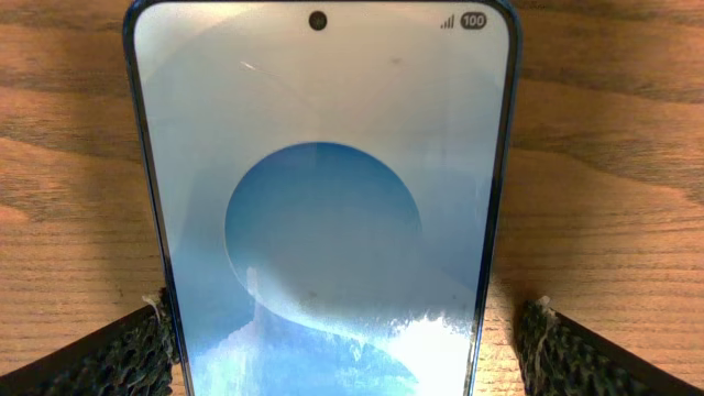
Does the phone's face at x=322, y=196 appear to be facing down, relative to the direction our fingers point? nope
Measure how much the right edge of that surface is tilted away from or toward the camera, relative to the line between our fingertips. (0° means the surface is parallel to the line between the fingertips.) 0°
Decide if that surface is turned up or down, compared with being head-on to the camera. down
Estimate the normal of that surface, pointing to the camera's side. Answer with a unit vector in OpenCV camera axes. x=-0.01, y=0.30, z=-0.95
